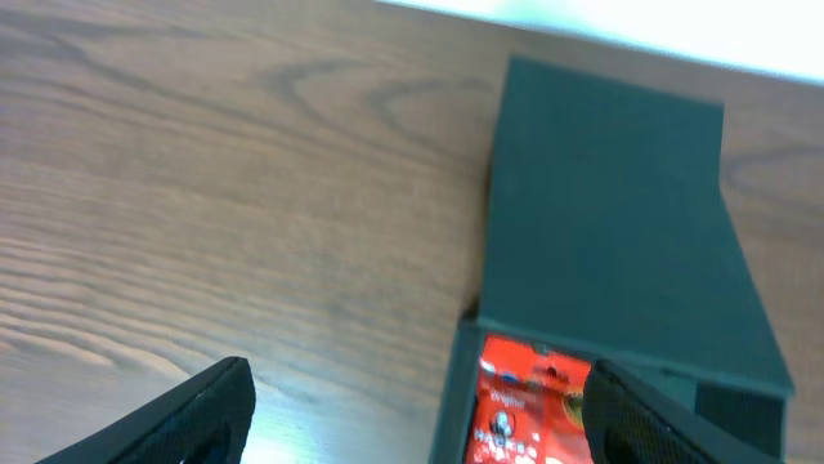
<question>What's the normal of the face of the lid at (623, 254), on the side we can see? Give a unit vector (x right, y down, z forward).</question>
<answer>[0.14, -0.59, -0.79]</answer>
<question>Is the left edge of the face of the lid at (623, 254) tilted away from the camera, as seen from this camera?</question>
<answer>No.</answer>
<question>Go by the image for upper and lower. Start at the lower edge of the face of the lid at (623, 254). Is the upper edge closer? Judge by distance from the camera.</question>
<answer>No.</answer>
